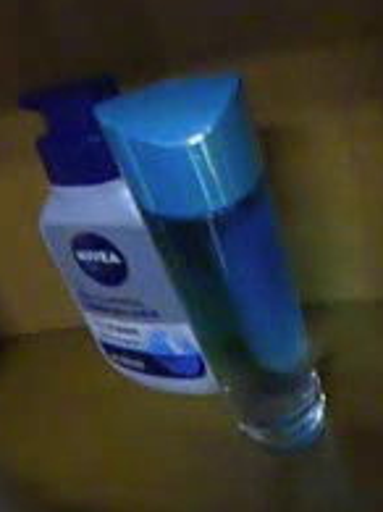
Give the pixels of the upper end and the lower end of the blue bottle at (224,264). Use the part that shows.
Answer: (164,80) and (295,449)
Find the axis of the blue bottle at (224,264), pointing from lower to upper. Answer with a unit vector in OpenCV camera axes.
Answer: (-0.28, -0.76, -0.58)
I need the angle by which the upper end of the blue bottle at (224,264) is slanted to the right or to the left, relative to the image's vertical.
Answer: 20 degrees to the left.
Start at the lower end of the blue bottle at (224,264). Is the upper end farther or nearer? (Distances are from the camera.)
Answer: Nearer.
